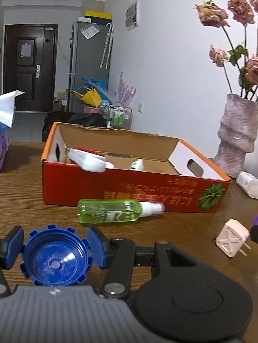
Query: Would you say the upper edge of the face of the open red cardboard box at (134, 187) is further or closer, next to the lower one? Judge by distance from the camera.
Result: Closer.
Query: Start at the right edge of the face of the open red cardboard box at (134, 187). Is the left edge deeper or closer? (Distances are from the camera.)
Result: Closer.
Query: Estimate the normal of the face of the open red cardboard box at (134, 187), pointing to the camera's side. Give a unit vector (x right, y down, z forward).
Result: x=0.24, y=0.50, z=-0.83
